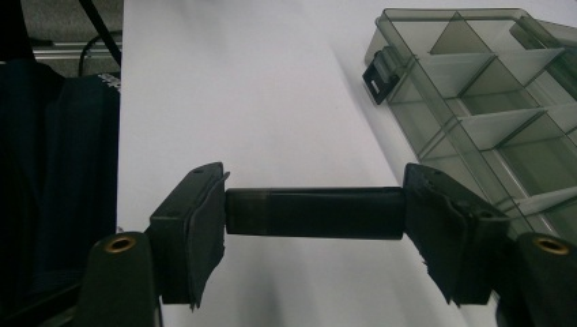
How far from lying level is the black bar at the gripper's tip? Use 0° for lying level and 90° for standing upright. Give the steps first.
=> Ends: left (225, 213); right (405, 214)
Axis, right to left (right, down, forward): [-0.99, 0.01, 0.10]
Up: [0.15, -0.52, -0.84]
Result: 14 degrees
